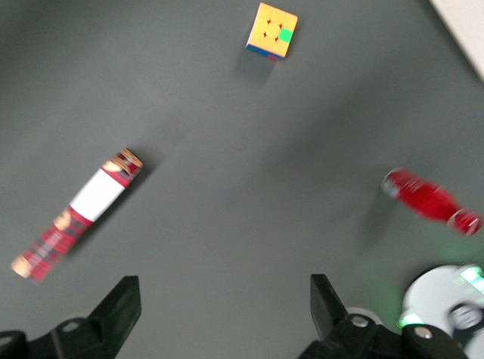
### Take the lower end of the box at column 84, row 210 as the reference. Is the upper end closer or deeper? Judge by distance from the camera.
closer

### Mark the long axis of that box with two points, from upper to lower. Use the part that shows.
column 134, row 154 and column 22, row 277

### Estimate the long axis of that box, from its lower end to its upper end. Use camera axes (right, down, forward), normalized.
[0.70, -0.71, -0.10]

